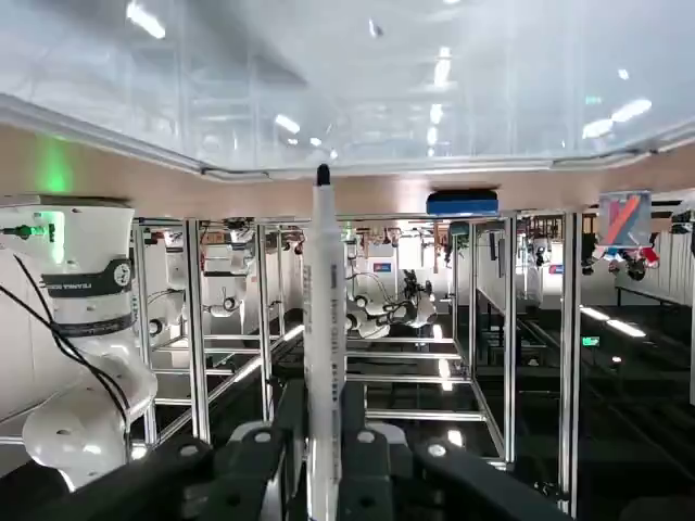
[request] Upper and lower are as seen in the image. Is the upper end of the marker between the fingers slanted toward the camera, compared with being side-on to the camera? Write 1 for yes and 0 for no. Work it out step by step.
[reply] Ends: upper 322,164; lower 325,520
Axis, lower to upper (right, down, forward): [0.00, -1.00, -0.09]
Result: 1
